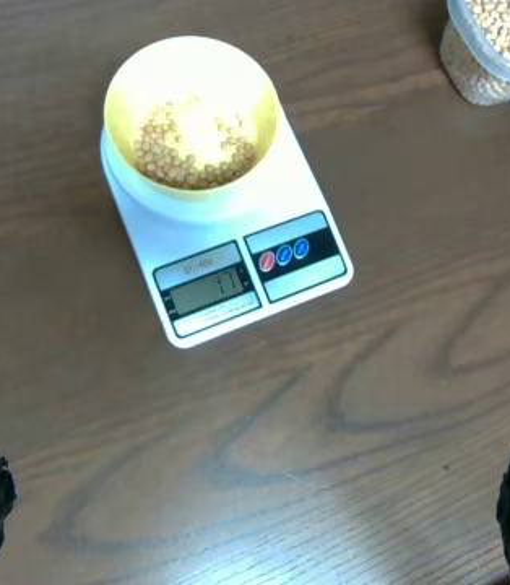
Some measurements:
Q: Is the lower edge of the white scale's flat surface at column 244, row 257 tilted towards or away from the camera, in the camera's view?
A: Towards
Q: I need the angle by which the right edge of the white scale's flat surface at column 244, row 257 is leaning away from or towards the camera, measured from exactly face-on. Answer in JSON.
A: {"direction": "away", "degrees": 7}
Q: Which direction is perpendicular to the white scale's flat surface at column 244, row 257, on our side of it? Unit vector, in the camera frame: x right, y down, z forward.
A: [0.13, -0.16, -0.98]
